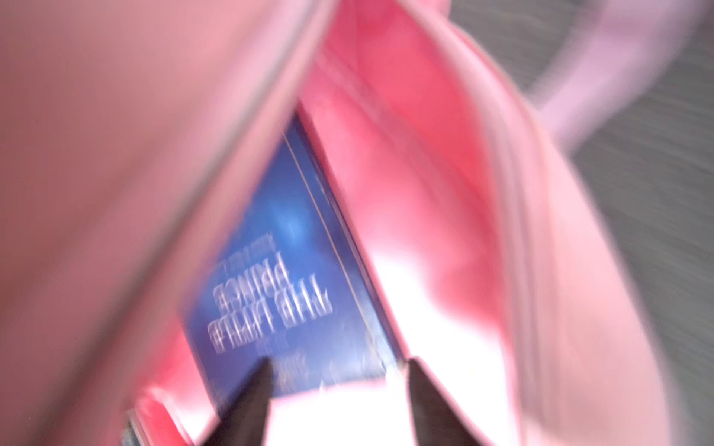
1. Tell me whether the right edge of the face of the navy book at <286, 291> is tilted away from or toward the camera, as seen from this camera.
Toward
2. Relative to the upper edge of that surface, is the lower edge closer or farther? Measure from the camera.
Farther
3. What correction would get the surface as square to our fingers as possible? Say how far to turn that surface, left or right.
Turn it 20 degrees right
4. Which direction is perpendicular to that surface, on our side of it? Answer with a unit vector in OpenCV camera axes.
(-0.29, 0.10, -0.95)
